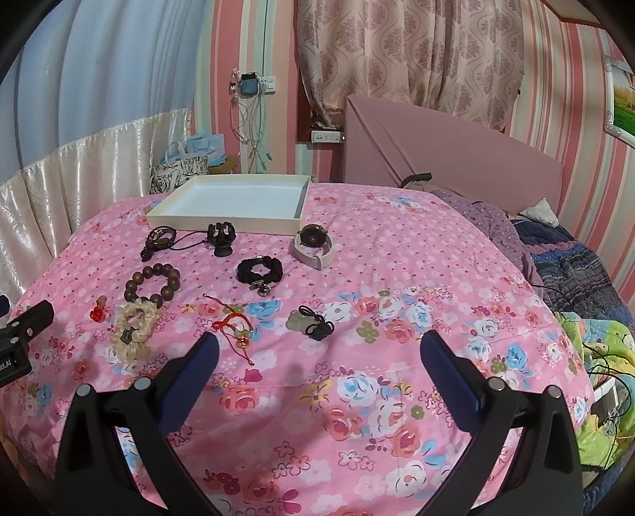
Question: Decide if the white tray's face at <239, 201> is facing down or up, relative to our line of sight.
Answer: Up.

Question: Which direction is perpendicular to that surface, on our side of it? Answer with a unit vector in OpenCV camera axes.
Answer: (0.05, -0.79, -0.61)

